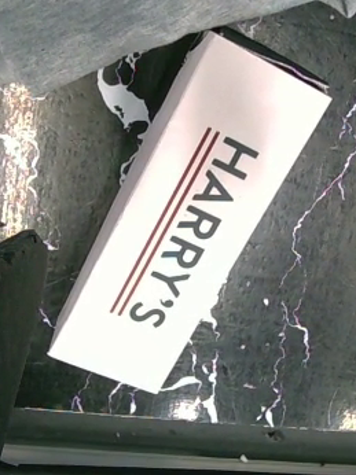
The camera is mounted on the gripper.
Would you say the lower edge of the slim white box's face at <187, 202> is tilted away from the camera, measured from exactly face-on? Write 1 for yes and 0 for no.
1
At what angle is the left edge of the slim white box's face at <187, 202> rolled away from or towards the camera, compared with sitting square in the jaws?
5 deg towards
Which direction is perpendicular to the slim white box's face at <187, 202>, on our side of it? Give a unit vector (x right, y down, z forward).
(0.02, 0.37, -0.93)
